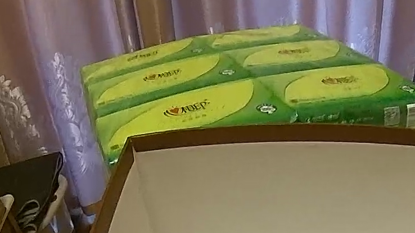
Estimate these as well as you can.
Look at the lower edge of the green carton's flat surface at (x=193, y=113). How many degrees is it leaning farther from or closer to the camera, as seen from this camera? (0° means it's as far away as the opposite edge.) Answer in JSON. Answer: {"direction": "closer", "degrees": 62}
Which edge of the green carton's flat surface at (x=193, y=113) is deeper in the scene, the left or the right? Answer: Left
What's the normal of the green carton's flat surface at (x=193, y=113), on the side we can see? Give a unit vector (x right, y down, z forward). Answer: [-0.09, -0.88, -0.47]
